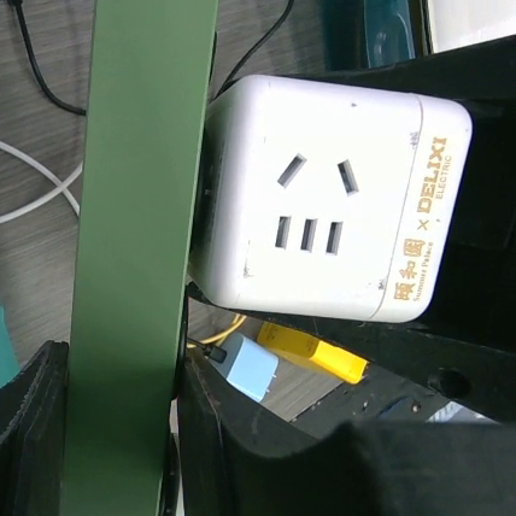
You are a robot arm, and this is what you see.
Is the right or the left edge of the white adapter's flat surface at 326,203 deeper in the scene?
Right

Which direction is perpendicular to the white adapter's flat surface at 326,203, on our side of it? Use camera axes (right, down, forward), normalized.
(0.33, 0.15, -0.93)

